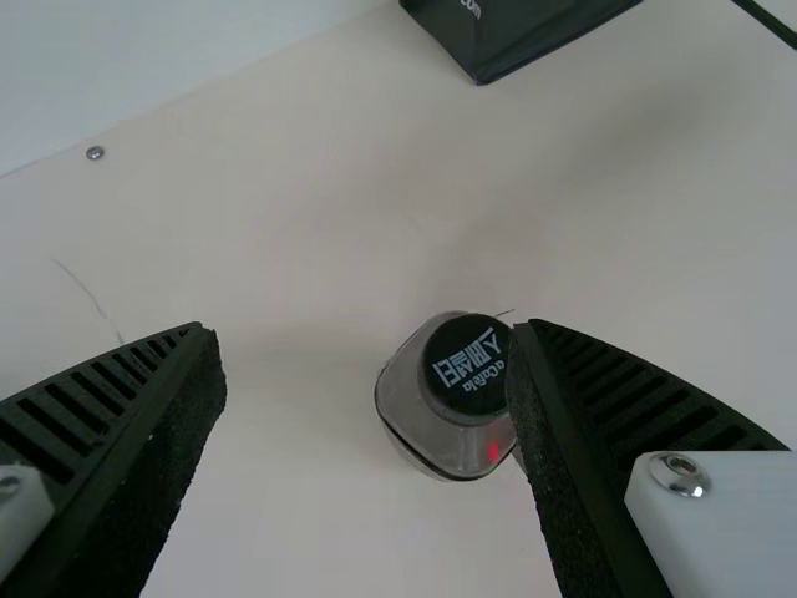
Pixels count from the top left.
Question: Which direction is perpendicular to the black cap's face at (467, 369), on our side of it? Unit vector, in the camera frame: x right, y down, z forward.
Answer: [0.00, -0.37, -0.93]

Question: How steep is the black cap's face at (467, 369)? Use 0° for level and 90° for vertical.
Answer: 1°

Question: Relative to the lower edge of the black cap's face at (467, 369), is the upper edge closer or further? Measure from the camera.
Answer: Further

